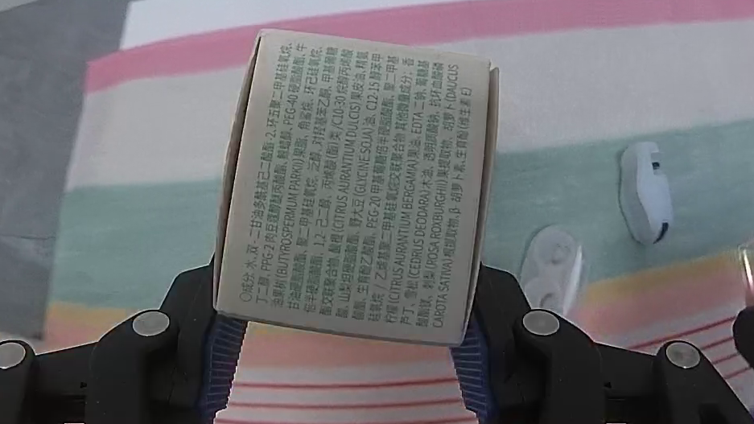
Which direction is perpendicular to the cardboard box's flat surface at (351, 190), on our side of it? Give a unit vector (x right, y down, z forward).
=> x=0.08, y=-0.10, z=-0.99
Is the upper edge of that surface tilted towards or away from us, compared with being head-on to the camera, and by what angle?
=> 8° away
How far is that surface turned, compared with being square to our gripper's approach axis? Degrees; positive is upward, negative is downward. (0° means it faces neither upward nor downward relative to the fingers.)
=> 33
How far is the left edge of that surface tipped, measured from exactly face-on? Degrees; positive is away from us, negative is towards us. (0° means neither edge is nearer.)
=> -2
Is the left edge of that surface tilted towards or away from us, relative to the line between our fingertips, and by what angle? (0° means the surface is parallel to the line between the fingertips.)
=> 0°
